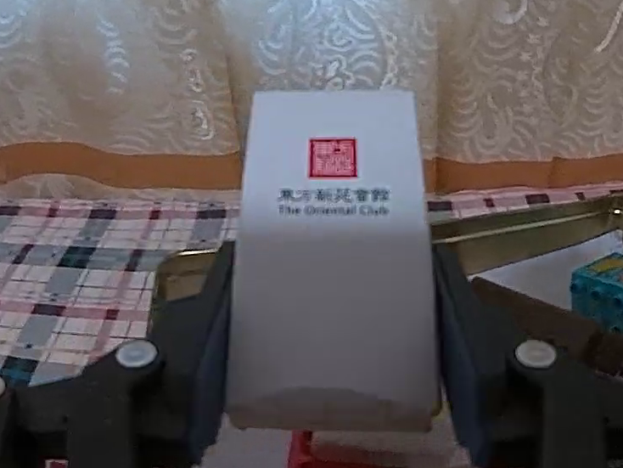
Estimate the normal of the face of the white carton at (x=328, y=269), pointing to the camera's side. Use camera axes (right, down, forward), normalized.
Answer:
x=-0.03, y=-0.41, z=-0.91
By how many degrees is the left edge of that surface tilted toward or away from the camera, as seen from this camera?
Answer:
0°
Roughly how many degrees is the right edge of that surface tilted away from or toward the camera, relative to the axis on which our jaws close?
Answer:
0°
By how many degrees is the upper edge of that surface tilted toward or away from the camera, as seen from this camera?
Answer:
away by 20°
